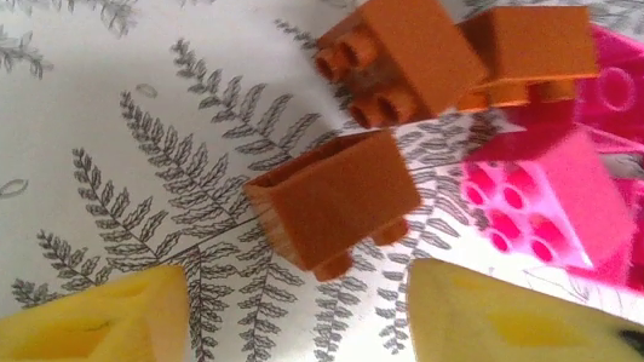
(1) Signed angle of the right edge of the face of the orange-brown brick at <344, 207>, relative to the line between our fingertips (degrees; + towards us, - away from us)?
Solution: -16
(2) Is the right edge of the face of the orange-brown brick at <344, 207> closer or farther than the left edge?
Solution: Farther.
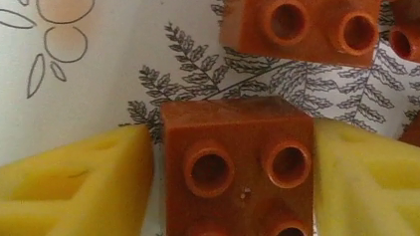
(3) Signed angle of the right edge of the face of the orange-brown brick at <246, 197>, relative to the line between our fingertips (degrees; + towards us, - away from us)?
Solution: -9
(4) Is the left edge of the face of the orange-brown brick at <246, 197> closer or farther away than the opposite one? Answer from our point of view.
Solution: Closer.
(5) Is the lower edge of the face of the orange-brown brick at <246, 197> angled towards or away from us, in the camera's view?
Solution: Away.
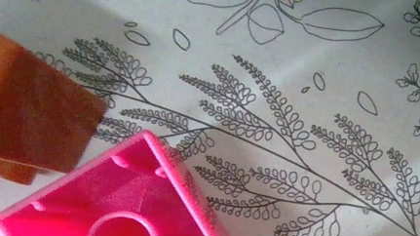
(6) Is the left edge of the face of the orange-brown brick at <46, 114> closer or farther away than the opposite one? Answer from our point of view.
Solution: Closer.
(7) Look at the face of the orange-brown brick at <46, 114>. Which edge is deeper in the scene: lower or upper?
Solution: Lower.
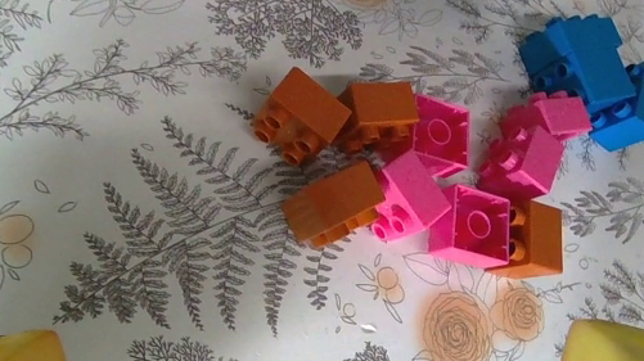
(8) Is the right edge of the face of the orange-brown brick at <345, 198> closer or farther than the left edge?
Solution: Farther.
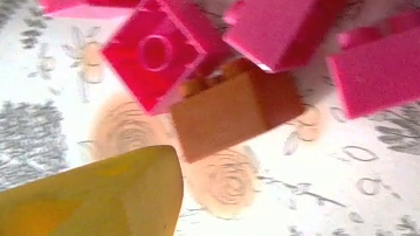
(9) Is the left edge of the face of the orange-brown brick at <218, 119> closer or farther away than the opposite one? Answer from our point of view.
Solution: Farther away.
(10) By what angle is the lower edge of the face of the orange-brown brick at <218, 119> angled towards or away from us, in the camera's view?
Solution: Away by 11°.
